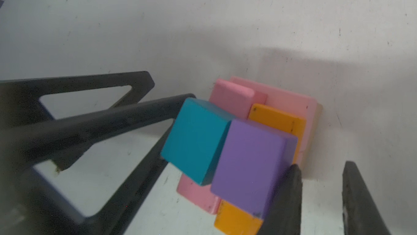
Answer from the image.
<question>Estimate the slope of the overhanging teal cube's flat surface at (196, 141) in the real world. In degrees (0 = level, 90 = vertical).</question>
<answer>2°</answer>
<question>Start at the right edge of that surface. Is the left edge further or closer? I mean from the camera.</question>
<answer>Further</answer>
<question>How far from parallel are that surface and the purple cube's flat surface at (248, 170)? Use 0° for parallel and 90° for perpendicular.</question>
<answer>2°</answer>
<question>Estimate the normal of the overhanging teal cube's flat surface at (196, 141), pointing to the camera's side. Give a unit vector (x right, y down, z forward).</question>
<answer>(-0.66, -0.12, -0.74)</answer>
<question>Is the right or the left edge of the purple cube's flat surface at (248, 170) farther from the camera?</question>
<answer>Left</answer>
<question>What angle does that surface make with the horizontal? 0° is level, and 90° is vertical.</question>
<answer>2°</answer>
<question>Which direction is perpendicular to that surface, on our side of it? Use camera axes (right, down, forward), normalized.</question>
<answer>(-0.68, -0.10, -0.73)</answer>
